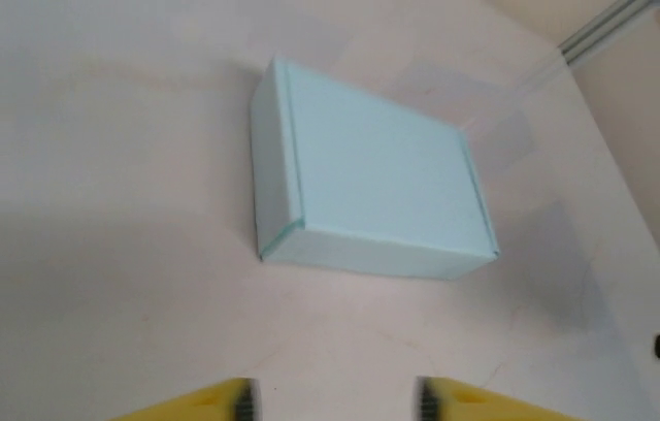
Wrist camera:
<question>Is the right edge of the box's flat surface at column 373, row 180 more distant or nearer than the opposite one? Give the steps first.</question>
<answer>Normal (right, down, forward): (0.54, -0.44, -0.72)
Result: More distant</answer>
